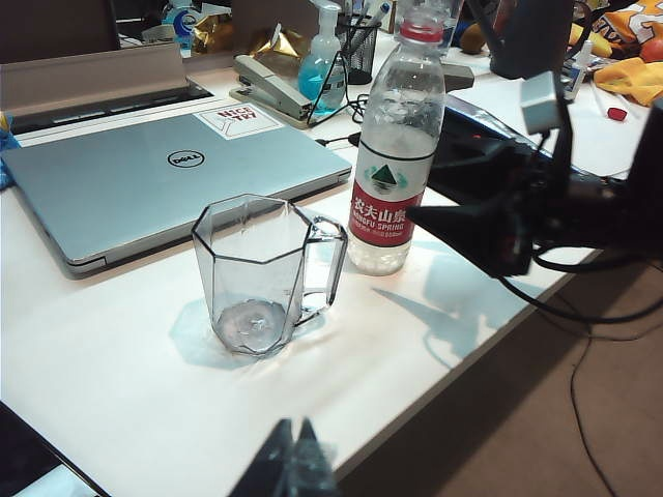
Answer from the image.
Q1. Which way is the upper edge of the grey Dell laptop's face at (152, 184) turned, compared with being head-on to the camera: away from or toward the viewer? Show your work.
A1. Normal (right, down, forward): (0.09, -0.78, -0.62)
Result: Away.

